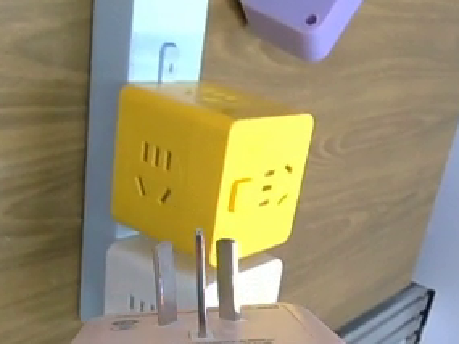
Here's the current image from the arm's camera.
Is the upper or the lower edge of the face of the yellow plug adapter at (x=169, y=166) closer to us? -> The upper edge
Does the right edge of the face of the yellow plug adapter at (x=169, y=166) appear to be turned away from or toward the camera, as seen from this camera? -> Toward the camera
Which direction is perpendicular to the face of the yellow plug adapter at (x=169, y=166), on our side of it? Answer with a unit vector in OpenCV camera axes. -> (-0.61, 0.11, -0.79)
